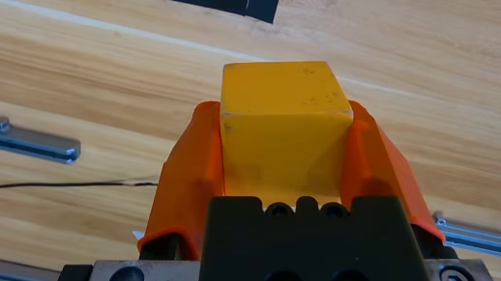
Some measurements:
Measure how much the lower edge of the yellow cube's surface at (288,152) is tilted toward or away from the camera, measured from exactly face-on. away from the camera by 38 deg
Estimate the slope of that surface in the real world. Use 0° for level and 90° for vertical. 6 deg
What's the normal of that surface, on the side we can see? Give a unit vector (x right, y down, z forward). [0.00, 0.59, -0.81]
